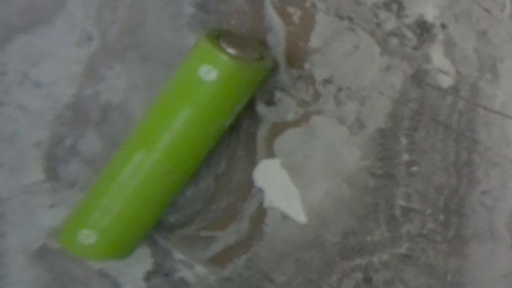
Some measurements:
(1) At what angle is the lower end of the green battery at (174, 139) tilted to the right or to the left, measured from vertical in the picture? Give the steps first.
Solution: Ends: lower (98, 260); upper (241, 34)
Result: to the left by 32°
